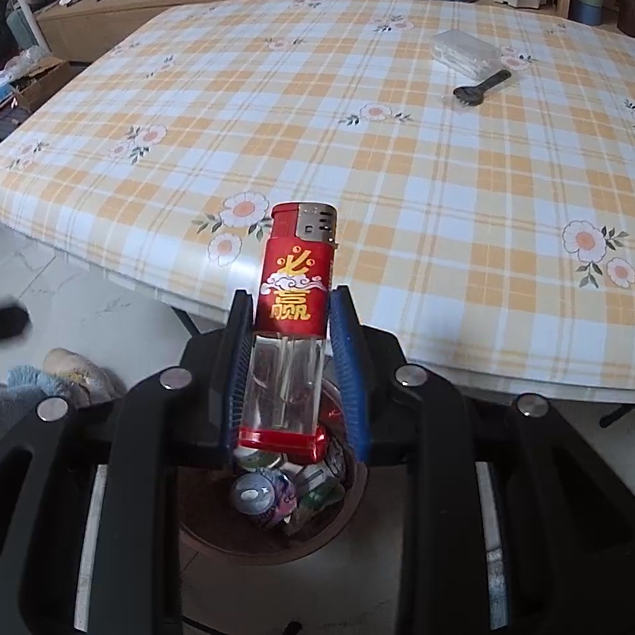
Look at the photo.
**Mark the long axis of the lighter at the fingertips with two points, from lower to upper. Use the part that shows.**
276,460 and 303,202

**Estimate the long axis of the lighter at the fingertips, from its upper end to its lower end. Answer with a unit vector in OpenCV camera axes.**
[-0.08, 0.98, -0.20]

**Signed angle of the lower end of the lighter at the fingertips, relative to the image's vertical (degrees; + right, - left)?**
-6

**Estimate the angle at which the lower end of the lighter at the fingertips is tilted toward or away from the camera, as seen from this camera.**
Toward by 10 degrees.

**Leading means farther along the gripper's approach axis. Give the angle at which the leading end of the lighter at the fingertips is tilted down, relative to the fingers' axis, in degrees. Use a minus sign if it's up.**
-48

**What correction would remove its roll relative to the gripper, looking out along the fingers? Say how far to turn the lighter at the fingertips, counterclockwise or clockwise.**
Turn it counterclockwise by 8 degrees.

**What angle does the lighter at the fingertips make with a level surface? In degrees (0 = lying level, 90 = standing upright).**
15 degrees.

